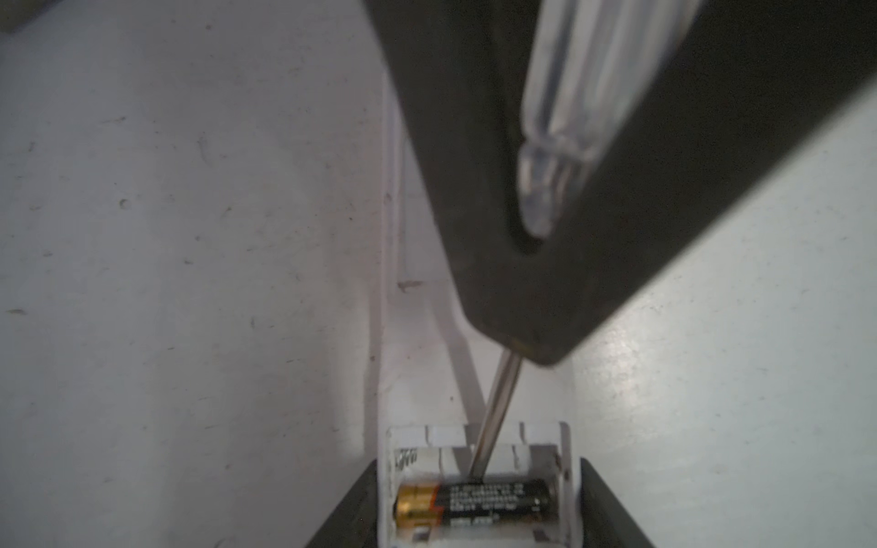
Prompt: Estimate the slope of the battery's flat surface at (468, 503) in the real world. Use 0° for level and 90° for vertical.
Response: 11 degrees

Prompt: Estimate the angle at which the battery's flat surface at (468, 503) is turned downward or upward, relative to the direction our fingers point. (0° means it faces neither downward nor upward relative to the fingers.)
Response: 44 degrees upward

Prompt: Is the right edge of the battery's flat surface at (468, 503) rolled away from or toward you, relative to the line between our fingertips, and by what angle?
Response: 0 degrees

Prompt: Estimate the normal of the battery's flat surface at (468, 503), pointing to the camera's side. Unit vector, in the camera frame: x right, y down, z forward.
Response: [-0.10, -0.37, -0.92]

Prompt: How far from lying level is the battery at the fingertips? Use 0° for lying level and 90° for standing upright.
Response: 0 degrees

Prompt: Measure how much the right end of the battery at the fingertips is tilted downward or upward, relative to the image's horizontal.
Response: 2 degrees upward

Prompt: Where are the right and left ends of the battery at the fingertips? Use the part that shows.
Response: (554, 501) and (393, 507)

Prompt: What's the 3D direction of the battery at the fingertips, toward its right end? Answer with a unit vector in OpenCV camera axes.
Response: [1.00, -0.04, -0.09]

